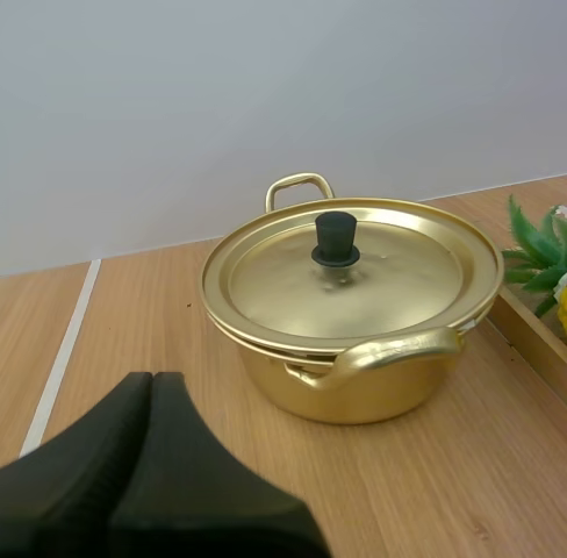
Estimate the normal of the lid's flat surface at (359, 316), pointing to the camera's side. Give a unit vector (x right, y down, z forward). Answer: [-0.13, -0.84, -0.52]
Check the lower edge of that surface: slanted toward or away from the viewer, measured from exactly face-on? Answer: toward
